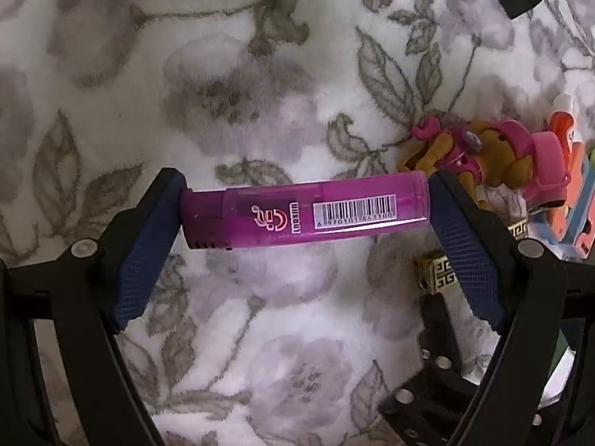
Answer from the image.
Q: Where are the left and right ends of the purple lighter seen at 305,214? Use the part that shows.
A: 180,221 and 429,197
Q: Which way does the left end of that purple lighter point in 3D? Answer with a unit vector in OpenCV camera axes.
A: (-1.00, 0.10, -0.01)
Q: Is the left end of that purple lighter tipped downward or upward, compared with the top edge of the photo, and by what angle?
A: 6° down
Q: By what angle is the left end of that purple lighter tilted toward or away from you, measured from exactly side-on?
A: 2° toward
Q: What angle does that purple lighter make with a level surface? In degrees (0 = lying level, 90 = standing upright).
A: 14°
